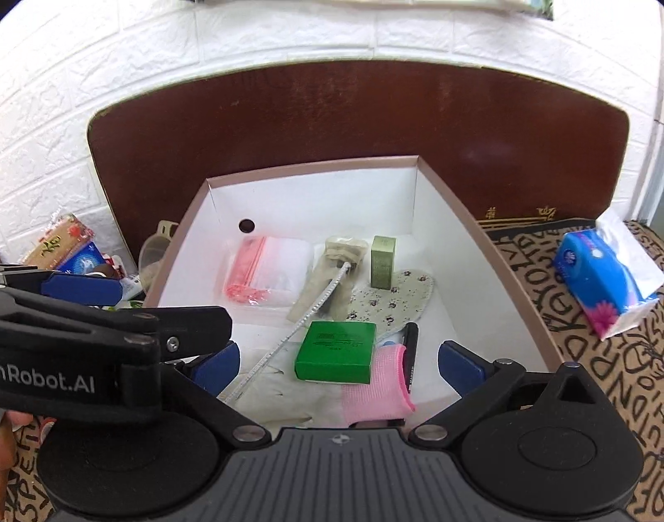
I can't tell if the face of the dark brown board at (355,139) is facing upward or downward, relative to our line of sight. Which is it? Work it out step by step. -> Normal (right, down, forward): (0.10, 0.59, -0.80)
Result: down
